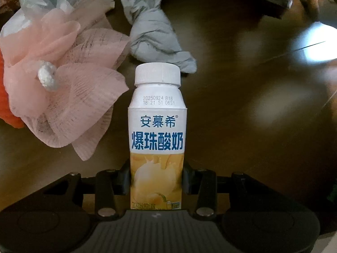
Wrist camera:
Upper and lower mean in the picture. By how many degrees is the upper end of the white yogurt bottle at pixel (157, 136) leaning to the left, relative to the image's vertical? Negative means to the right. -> -1
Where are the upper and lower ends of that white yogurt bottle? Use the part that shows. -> (159, 62) and (155, 210)
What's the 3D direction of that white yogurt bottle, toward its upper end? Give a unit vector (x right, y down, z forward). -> (0.02, -1.00, 0.05)
